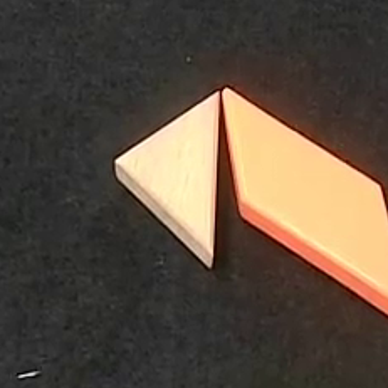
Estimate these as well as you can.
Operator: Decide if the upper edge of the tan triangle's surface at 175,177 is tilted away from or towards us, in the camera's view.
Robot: Away.
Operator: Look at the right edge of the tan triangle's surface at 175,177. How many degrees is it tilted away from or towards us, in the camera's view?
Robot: 4° towards.
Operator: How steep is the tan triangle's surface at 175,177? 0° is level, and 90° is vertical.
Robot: 2°.
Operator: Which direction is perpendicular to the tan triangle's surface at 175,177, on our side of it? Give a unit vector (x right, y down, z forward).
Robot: [-0.04, -0.53, -0.85]
